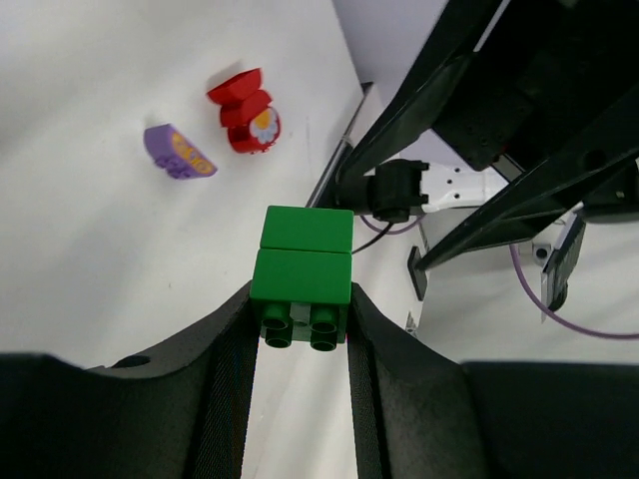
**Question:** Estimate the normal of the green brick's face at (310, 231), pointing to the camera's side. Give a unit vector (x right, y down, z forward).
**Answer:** (0.02, -0.60, -0.80)

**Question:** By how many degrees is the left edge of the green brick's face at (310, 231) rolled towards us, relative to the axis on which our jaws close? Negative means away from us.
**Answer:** 1

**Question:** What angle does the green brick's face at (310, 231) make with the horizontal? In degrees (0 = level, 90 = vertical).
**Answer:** 65 degrees

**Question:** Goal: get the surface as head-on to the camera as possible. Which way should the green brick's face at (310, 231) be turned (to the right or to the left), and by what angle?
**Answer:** 0 degrees

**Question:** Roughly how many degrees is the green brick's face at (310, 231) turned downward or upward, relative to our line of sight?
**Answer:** Upward by 38 degrees

